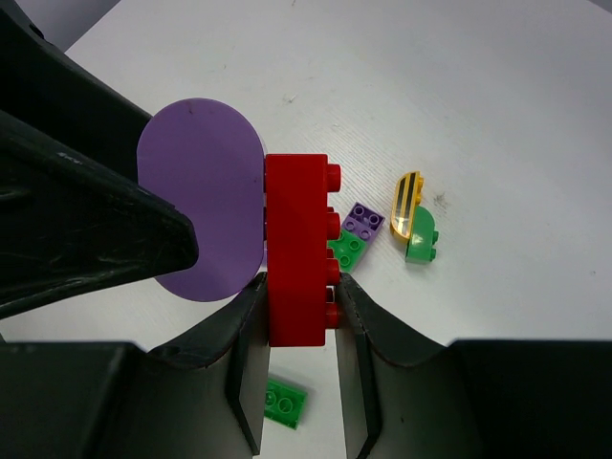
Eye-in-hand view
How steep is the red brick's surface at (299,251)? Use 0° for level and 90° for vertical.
26°.
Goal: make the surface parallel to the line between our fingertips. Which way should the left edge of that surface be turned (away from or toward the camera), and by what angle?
Turn it away from the camera by 4°.
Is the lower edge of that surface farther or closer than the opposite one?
Farther.
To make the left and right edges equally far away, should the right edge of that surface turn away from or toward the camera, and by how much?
Turn it toward the camera by 3°.
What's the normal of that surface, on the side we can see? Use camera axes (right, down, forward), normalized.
[0.07, 0.16, -0.98]
